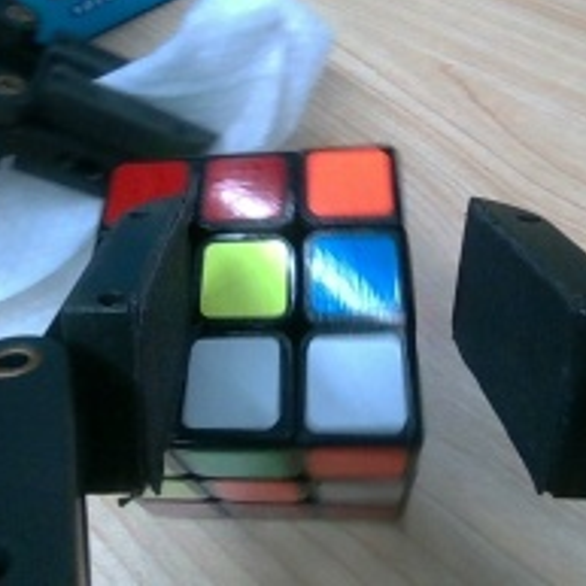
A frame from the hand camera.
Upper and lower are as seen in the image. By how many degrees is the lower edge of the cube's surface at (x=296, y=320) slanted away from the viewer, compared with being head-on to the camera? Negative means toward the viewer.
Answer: -22
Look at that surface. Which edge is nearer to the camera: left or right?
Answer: the right edge
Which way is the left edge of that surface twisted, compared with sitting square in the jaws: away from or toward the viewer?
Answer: away from the viewer
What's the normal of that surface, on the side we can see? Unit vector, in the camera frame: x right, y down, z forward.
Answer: [-0.14, -0.42, -0.90]
